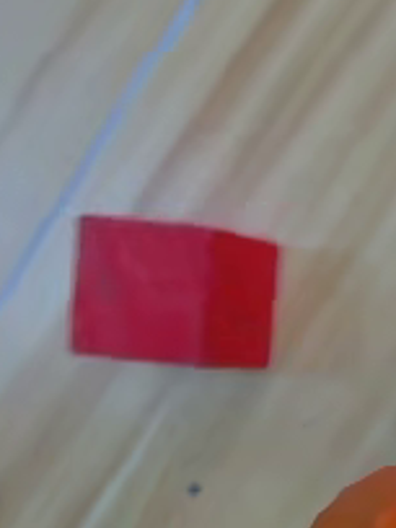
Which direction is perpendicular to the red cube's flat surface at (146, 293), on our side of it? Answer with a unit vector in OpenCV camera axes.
x=-0.53, y=-0.07, z=-0.85
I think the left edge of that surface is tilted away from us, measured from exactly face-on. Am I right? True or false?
true
